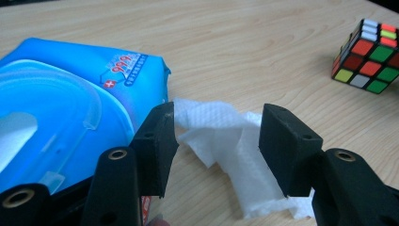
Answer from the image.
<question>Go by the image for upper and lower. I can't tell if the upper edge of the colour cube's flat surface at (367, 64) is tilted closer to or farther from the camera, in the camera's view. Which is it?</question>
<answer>Closer</answer>
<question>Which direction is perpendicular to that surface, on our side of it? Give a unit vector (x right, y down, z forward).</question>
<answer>x=-0.46, y=0.65, z=-0.61</answer>
